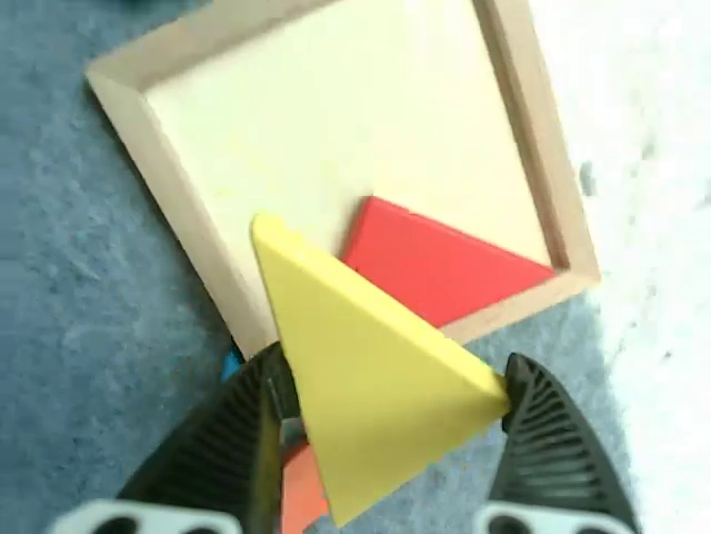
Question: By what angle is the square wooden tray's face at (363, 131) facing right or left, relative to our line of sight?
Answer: 6° right

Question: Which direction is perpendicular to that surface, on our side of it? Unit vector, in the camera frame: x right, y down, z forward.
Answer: [0.08, 0.27, -0.96]

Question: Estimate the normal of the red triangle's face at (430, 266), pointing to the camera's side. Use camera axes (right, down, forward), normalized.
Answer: [0.08, 0.28, -0.96]

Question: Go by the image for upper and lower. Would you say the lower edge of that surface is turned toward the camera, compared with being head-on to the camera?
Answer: No

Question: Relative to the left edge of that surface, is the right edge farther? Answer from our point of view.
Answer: Yes

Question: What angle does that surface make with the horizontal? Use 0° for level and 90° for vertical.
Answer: 1°

